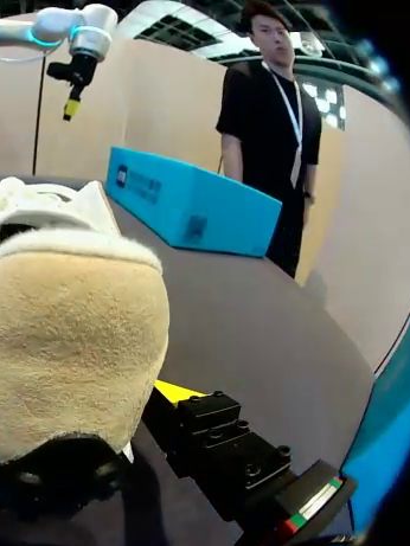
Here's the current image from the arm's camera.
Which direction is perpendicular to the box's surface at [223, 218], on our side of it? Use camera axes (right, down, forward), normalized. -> x=0.59, y=0.52, z=-0.61
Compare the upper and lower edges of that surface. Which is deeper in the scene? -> the lower edge
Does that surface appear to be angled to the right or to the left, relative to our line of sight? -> to the right
